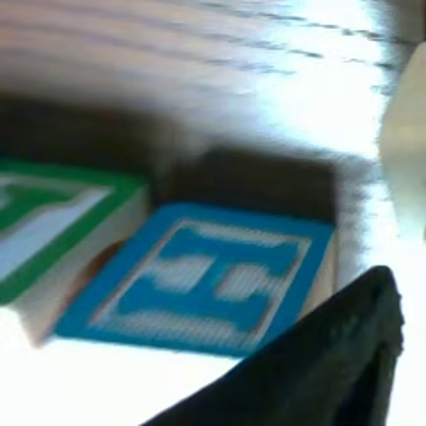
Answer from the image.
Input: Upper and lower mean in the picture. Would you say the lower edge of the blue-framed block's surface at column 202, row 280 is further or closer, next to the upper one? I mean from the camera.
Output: closer
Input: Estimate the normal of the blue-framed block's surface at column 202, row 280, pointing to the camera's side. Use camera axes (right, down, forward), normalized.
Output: [-0.07, -0.77, -0.63]
